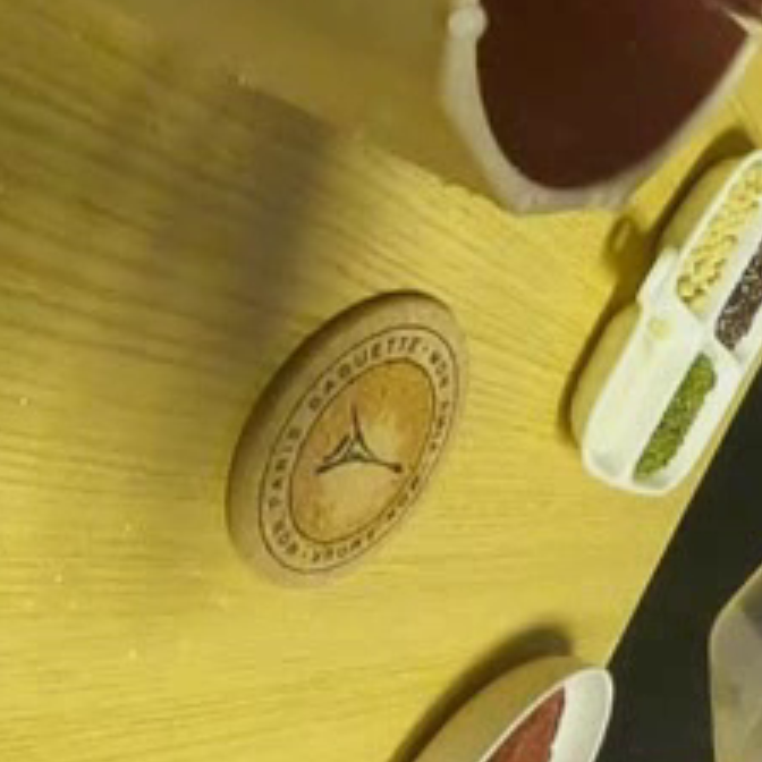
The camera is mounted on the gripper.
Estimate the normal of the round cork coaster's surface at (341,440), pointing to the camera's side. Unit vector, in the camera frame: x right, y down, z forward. (0.73, 0.34, -0.59)
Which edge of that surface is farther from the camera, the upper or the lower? The lower edge.
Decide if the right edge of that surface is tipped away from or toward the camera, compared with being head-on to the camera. Away from the camera.
